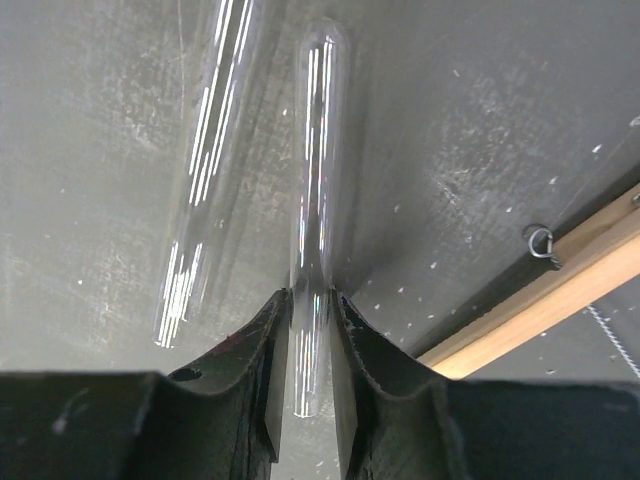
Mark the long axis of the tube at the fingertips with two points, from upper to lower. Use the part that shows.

320,19 and 307,416

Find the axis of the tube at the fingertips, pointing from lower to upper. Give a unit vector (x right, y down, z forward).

x=0.04, y=-0.88, z=-0.47

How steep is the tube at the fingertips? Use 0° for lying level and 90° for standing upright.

1 deg.

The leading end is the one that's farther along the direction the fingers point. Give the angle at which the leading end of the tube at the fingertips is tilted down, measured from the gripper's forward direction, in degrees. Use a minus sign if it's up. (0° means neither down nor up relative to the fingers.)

-68

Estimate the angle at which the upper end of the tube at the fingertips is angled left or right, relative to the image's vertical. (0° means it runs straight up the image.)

2 deg right.

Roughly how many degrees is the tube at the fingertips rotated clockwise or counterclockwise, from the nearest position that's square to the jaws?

2 deg clockwise.

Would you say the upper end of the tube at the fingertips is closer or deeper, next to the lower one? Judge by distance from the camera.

Closer.

